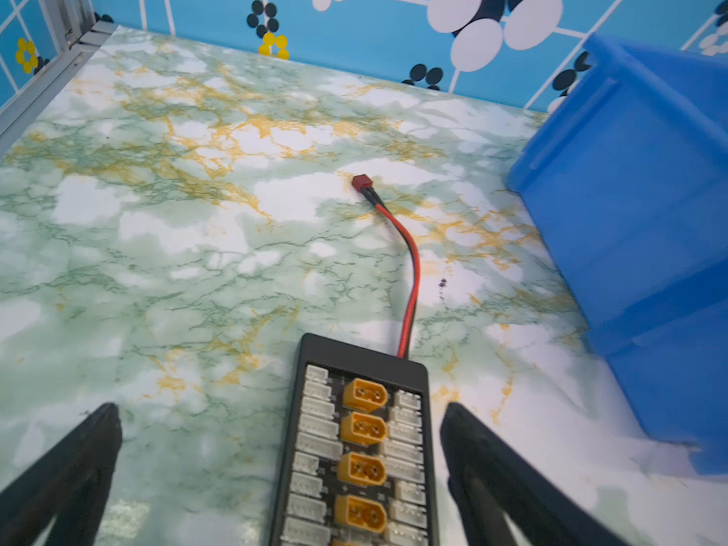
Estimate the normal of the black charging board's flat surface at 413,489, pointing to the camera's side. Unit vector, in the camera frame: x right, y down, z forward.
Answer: x=0.38, y=-0.50, z=-0.78
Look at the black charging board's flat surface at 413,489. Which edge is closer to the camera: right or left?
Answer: Left
